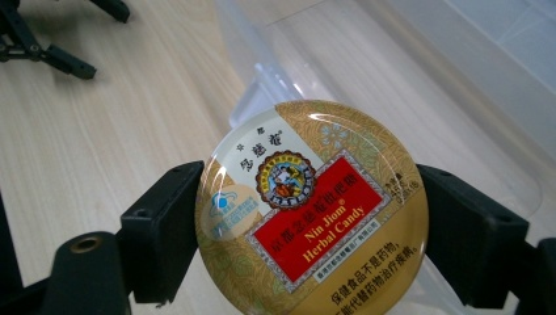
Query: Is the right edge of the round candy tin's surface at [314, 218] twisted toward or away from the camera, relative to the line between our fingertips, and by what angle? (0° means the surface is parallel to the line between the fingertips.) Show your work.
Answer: Normal (right, down, forward): x=-0.02, y=-0.22, z=-0.98
Line between the fingertips: x=1.00, y=0.01, z=0.01
Result: Toward the camera by 2°.
